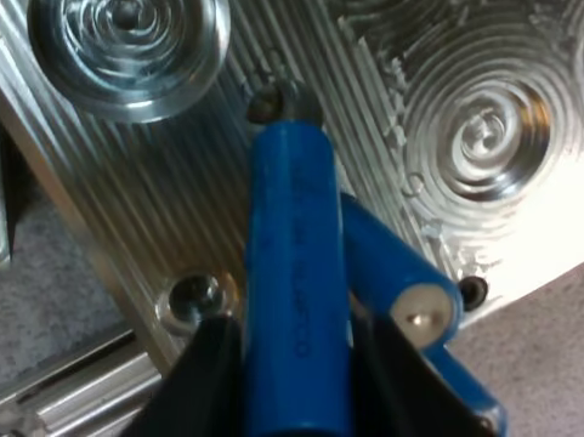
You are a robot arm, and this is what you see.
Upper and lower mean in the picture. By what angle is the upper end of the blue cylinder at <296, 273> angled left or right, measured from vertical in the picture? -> left by 1°
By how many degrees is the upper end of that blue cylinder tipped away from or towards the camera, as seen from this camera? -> away by 47°
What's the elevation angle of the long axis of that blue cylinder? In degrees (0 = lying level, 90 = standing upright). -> 65°
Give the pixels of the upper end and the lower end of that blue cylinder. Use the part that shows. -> <294, 121> and <298, 436>
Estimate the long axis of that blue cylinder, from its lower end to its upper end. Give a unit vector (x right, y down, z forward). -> x=0.00, y=-0.66, z=0.75
